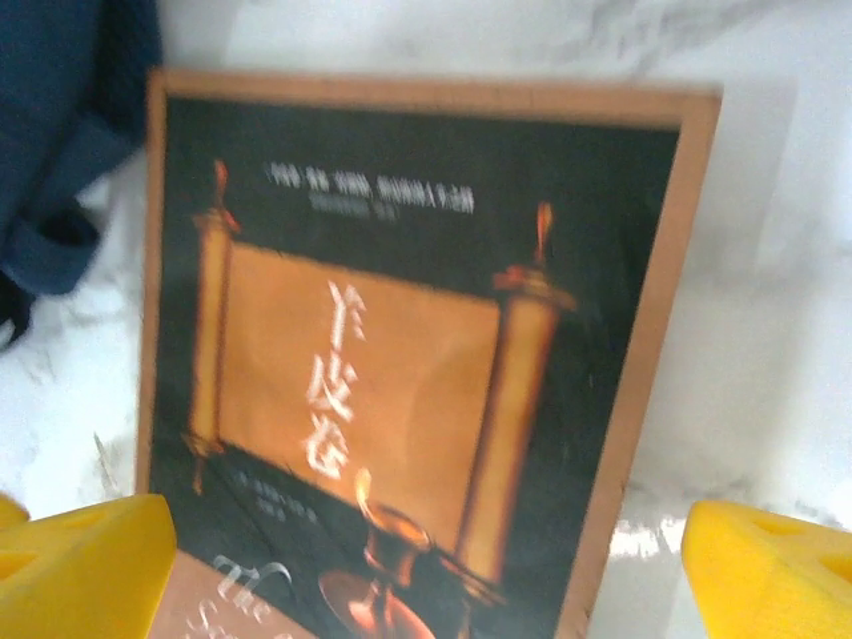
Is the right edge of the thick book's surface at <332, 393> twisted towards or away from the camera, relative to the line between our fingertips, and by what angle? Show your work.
Normal (right, down, forward): x=-0.45, y=0.10, z=-0.89
Line between the fingertips: x=1.00, y=0.00, z=-0.01
Result: 26° towards the camera
